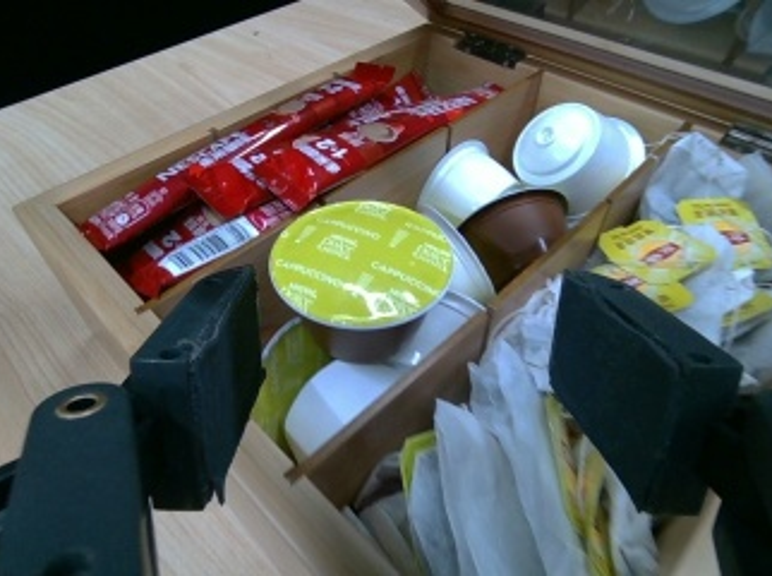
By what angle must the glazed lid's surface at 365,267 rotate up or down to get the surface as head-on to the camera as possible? Turn it 44° down.
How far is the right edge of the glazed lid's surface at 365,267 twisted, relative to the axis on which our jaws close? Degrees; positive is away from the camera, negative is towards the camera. -3
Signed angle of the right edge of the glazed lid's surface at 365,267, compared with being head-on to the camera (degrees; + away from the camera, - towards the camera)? -4
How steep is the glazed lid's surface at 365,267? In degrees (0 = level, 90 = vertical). 1°.
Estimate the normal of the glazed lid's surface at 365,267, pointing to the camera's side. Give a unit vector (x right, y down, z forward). x=-0.02, y=-0.67, z=-0.74
